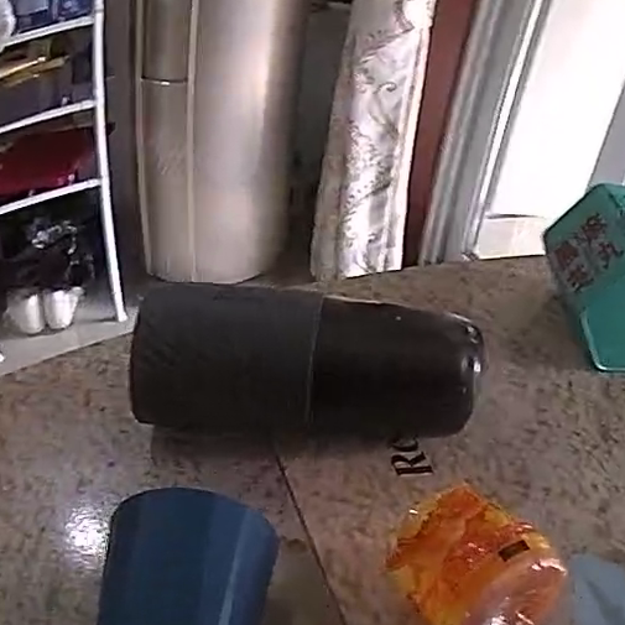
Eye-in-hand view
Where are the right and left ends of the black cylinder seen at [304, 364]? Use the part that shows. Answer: [479, 384] and [129, 356]
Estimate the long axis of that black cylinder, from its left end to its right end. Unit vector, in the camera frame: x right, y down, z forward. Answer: [0.99, 0.13, 0.00]
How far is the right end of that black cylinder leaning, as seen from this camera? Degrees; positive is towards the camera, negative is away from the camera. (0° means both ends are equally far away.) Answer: 0
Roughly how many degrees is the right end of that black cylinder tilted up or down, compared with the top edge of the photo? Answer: 5° down
